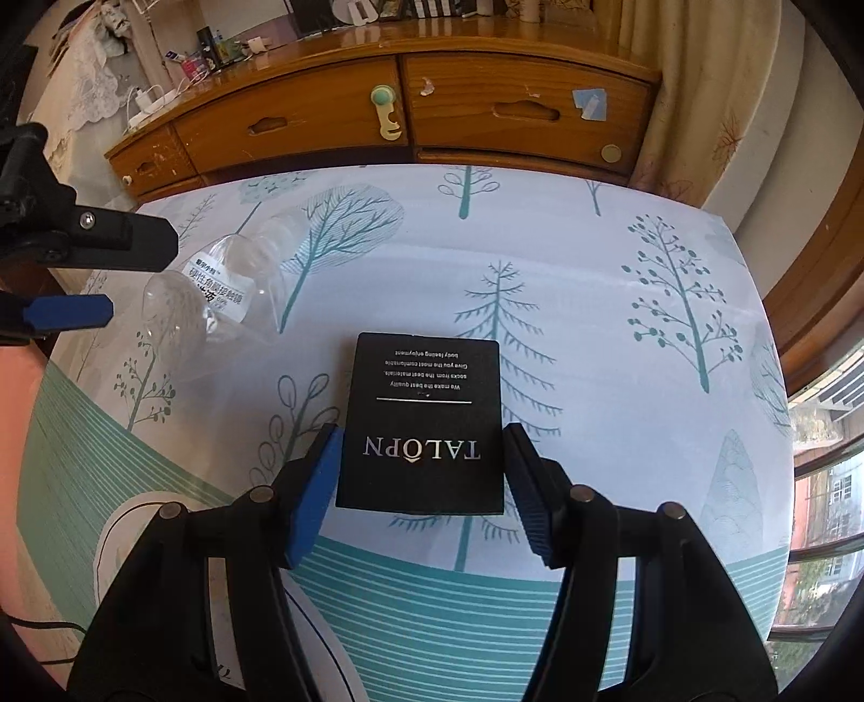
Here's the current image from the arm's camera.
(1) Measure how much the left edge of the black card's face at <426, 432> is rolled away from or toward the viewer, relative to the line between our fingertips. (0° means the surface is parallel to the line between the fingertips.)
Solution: 2 degrees away from the viewer.
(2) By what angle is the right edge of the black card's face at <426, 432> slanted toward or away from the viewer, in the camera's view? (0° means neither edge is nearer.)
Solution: 1 degree toward the viewer.
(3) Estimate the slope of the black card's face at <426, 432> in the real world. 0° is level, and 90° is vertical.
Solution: 5 degrees.
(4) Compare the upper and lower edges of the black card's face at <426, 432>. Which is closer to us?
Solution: The lower edge.
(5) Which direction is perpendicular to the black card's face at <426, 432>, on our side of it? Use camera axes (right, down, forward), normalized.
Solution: x=0.00, y=-0.47, z=-0.88
